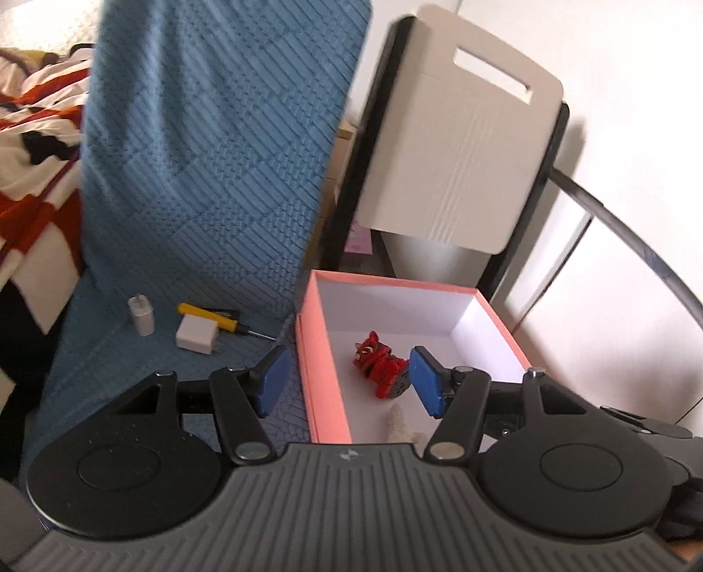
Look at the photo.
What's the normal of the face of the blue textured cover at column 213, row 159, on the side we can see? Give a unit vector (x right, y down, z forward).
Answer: x=0.15, y=0.49, z=-0.86
